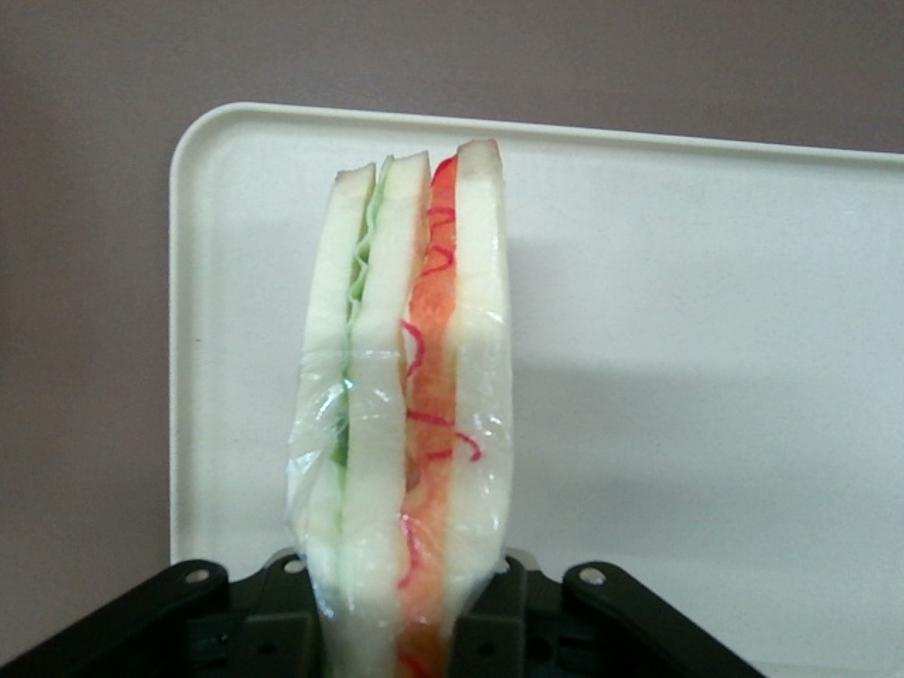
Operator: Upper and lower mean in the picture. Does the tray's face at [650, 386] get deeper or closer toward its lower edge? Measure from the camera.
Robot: Deeper
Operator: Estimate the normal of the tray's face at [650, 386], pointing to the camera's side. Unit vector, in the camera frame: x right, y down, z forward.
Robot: [-0.01, 0.14, -0.99]
